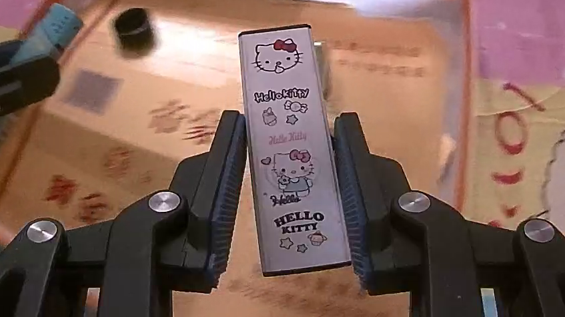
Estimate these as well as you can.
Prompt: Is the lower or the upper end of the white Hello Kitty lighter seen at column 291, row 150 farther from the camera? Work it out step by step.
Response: Ends: upper column 275, row 28; lower column 308, row 271
Axis, lower to upper (right, down, forward): [-0.12, -0.97, 0.24]
Result: Upper

